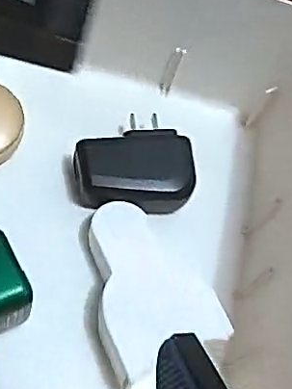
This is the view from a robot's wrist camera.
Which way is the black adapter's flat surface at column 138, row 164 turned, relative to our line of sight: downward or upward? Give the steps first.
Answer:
Normal (right, down, forward): x=0.21, y=-0.38, z=-0.90
Result: up
